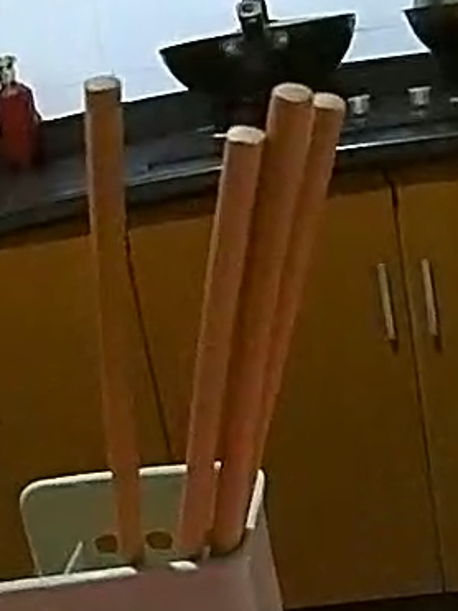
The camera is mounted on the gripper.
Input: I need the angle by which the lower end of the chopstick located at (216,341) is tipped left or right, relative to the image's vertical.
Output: left by 8°
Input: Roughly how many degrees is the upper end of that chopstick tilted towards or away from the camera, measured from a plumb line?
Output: towards by 26°
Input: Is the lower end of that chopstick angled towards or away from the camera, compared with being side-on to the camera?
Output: away
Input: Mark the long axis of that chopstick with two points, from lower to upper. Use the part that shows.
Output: (189,556) and (248,127)
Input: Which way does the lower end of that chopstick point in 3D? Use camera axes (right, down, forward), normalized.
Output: x=-0.11, y=0.79, z=0.61
